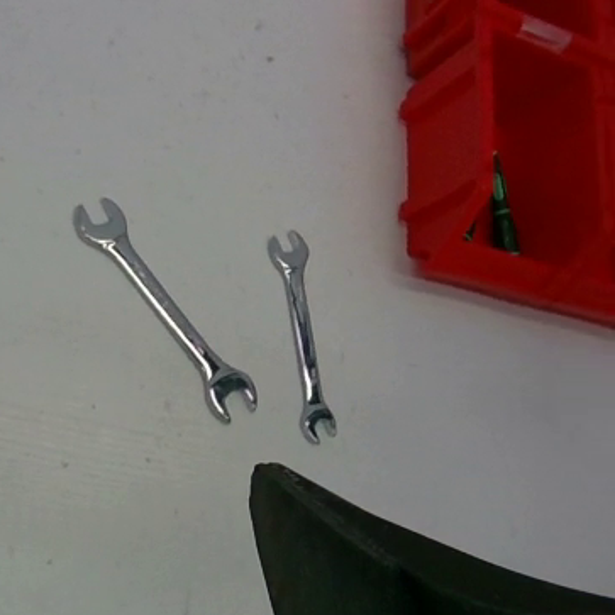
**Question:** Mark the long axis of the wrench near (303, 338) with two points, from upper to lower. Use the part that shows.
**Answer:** (285, 232) and (321, 442)

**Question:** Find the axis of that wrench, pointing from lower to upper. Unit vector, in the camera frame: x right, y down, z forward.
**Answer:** (-0.18, -0.95, 0.24)

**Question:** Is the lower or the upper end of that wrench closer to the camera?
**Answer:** lower

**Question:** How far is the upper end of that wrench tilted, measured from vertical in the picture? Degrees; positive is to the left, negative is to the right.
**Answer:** 10

